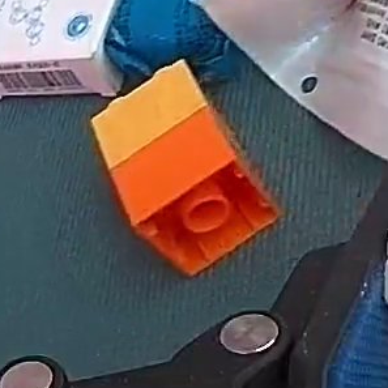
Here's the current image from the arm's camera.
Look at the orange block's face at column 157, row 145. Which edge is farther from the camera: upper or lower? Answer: Upper
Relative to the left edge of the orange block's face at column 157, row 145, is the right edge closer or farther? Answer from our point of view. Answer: Closer
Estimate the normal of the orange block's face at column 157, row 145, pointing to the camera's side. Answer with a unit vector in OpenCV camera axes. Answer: (-0.44, -0.45, -0.78)
